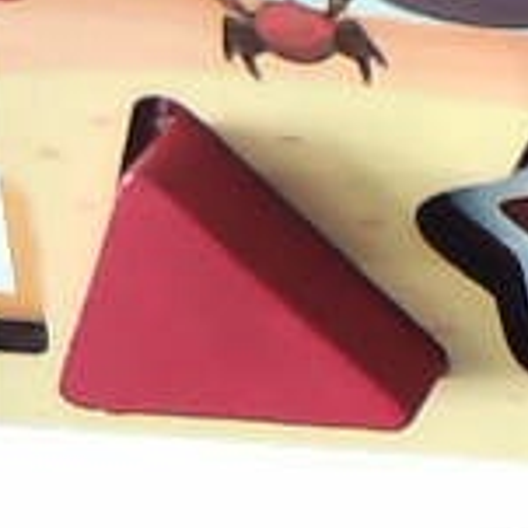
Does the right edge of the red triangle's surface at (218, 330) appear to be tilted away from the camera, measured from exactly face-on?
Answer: no
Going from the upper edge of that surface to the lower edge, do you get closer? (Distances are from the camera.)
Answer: no
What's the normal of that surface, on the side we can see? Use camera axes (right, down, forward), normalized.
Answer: (-0.43, 0.66, -0.61)
